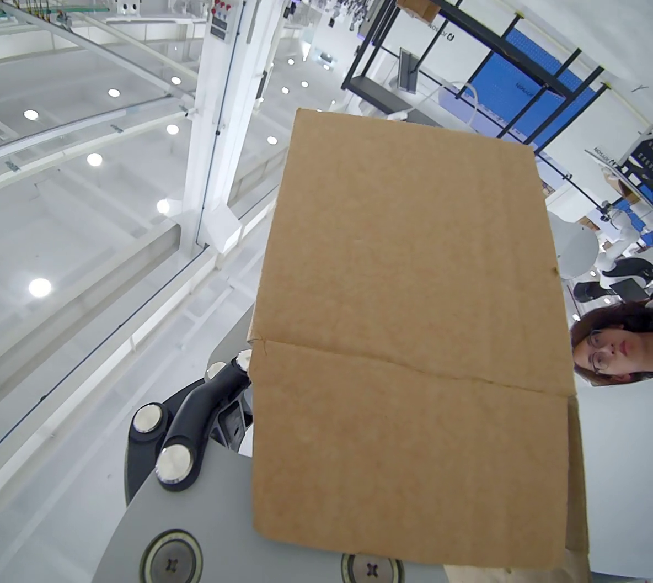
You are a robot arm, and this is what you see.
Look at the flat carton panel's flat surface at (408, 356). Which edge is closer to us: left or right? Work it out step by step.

Normal (right, down, forward): [0.13, -0.33, -0.93]
Result: The left edge

